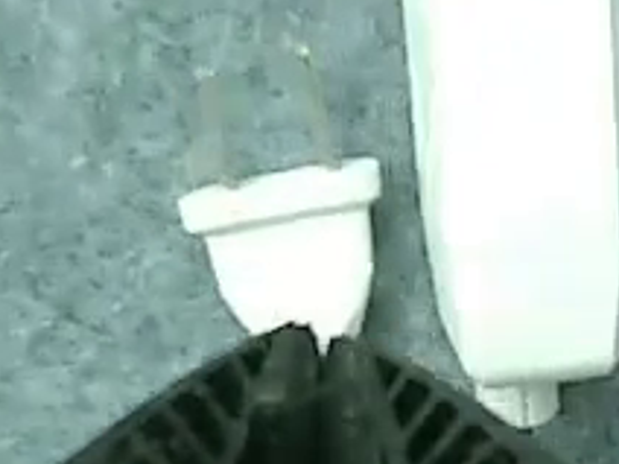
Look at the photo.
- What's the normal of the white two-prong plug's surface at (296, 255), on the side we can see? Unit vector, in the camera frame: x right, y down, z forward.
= (-0.05, 0.16, -0.99)
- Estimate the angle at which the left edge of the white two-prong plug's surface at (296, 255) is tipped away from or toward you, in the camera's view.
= 3° away.
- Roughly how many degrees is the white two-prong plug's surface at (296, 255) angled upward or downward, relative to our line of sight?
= 10° down.
